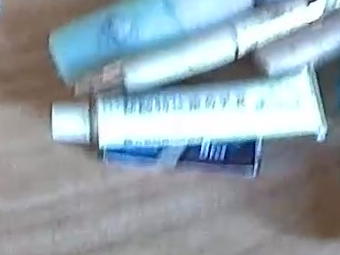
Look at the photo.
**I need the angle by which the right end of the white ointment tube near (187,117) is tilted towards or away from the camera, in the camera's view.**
away by 11°

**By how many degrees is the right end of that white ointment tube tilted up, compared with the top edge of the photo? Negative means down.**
5

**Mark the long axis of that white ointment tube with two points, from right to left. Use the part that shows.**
(323,99) and (51,122)

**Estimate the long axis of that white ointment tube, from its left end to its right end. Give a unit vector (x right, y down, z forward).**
x=0.99, y=-0.08, z=0.15

